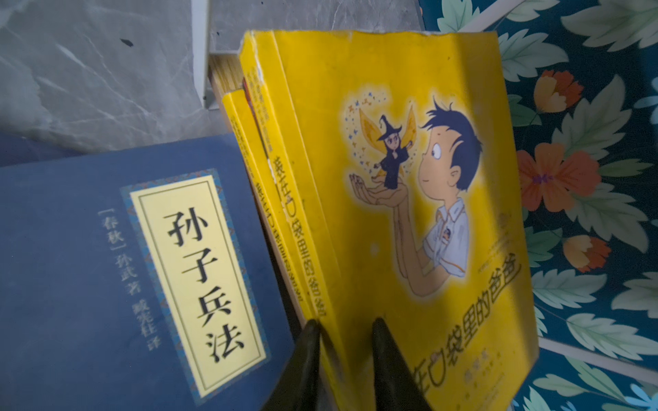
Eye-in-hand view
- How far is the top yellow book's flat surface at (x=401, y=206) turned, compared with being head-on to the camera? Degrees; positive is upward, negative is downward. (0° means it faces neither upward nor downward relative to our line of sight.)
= -1
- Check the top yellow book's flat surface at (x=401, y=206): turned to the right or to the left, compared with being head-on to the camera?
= Right
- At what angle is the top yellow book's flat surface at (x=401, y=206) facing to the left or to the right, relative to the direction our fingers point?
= 33 degrees right
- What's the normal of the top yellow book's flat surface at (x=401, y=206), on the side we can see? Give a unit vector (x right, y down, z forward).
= (0.45, 0.02, -0.89)
